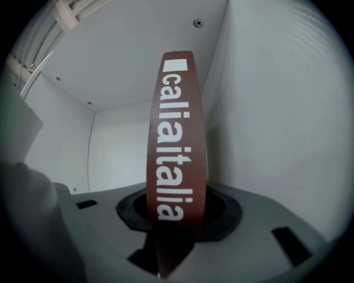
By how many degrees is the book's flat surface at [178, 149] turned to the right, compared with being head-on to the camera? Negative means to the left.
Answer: -6
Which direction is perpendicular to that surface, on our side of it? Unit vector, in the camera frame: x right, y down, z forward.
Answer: [-0.11, -0.18, -0.98]
